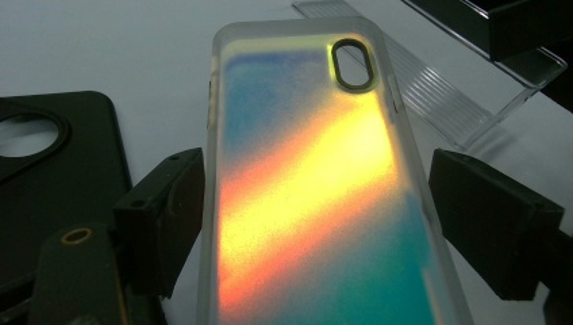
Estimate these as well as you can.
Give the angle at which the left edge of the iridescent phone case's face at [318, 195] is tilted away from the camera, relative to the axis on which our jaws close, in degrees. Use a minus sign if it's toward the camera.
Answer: 2
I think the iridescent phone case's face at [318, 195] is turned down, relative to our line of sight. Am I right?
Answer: No.
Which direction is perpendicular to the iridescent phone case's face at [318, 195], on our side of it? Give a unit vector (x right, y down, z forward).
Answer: x=-0.03, y=-0.40, z=-0.92
